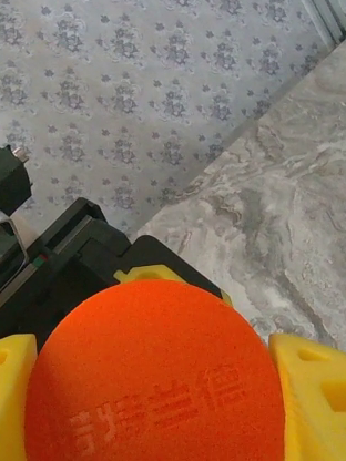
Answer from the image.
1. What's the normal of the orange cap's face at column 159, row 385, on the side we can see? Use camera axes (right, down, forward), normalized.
x=0.04, y=-0.33, z=-0.94
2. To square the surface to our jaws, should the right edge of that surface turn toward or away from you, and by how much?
0 degrees
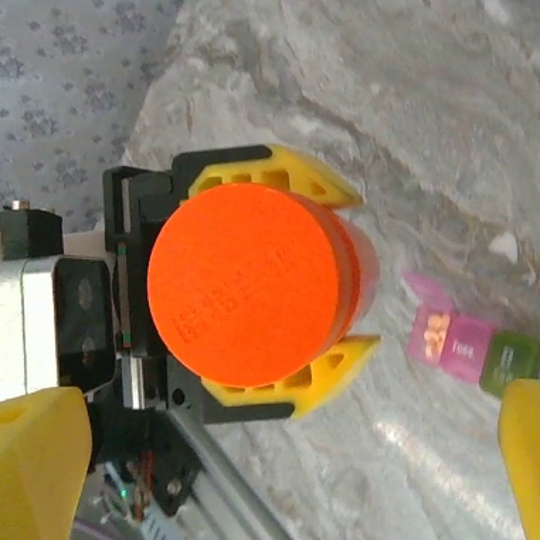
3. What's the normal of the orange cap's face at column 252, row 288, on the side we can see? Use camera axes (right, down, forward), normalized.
x=-0.22, y=0.08, z=-0.97
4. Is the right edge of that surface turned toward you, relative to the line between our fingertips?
Yes
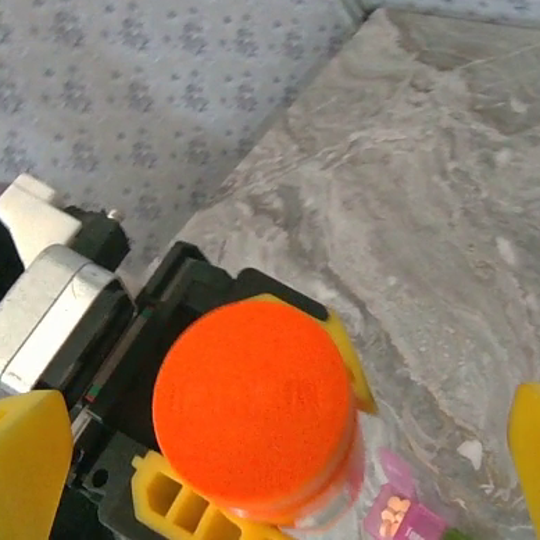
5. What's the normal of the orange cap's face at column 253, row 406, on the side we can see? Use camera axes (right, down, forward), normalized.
x=-0.10, y=-0.42, z=-0.90
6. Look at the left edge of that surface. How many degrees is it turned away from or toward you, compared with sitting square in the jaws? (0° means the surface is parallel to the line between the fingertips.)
4 degrees away
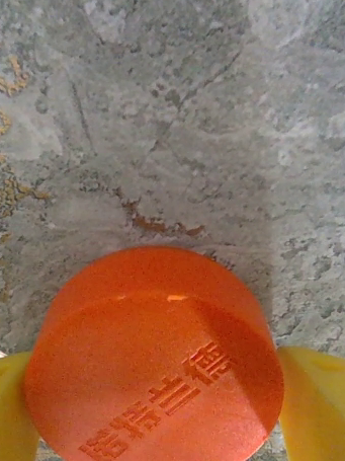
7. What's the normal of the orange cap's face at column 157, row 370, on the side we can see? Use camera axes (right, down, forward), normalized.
x=0.04, y=0.39, z=-0.92
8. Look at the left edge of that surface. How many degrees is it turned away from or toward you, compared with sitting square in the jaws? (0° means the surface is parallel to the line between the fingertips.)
0 degrees
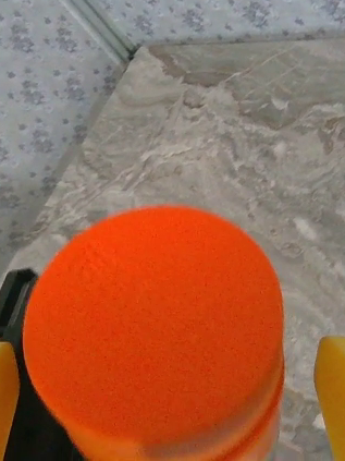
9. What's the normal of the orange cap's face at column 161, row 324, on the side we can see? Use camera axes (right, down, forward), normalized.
x=-0.05, y=-0.60, z=-0.80
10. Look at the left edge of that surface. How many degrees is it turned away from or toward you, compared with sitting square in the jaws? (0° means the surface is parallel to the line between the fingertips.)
3 degrees away
